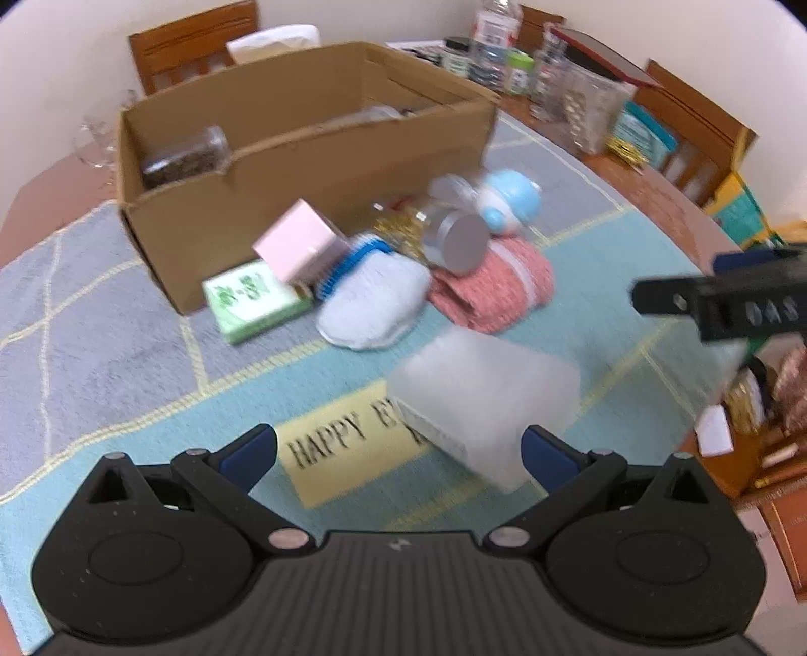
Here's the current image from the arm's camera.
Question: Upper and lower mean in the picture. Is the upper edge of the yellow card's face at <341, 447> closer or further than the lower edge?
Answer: further

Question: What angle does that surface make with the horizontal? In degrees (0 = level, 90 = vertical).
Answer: 1°

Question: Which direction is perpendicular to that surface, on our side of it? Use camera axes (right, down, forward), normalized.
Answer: (0.07, -0.56, -0.82)

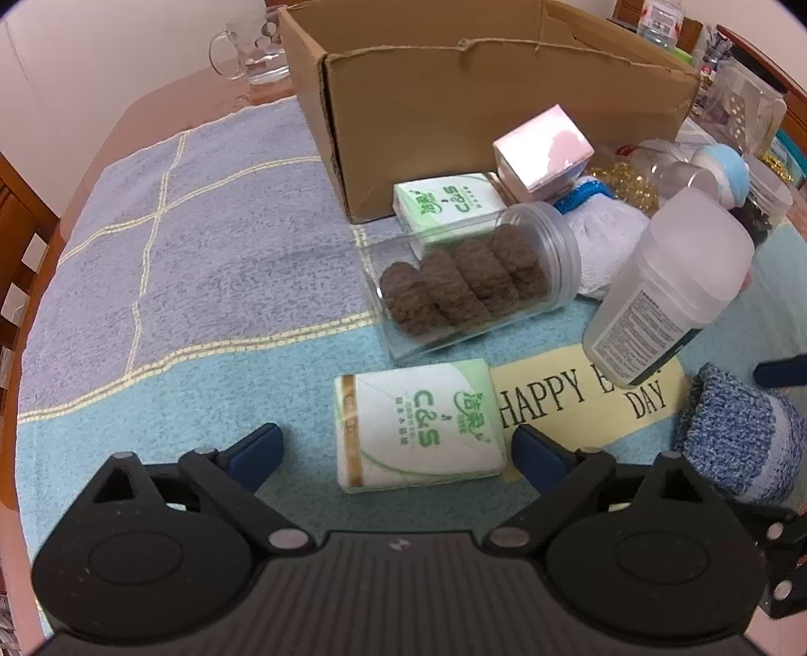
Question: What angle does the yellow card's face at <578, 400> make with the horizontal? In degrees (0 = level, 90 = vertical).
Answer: 1°

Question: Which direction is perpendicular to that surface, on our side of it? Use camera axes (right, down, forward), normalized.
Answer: (-0.04, -0.52, -0.85)

